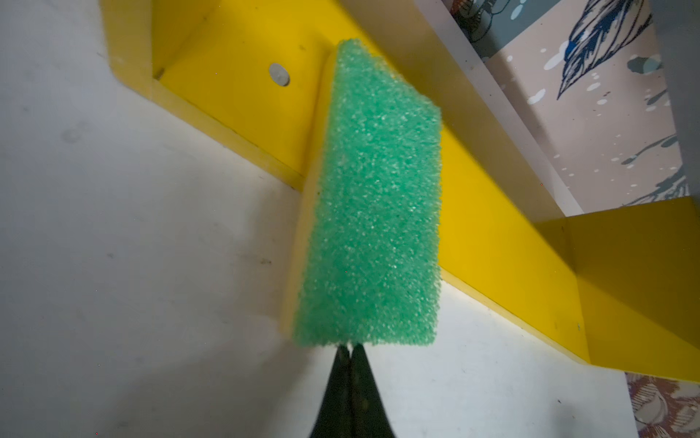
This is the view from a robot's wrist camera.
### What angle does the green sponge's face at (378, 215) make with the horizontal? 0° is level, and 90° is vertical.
5 degrees

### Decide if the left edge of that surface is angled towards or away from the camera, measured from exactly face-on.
towards

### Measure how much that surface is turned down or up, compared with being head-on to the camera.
up by 14 degrees

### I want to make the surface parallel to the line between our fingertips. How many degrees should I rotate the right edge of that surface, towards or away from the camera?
turn it towards the camera by 32 degrees

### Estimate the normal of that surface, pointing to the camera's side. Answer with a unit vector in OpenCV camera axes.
x=0.55, y=-0.18, z=-0.82

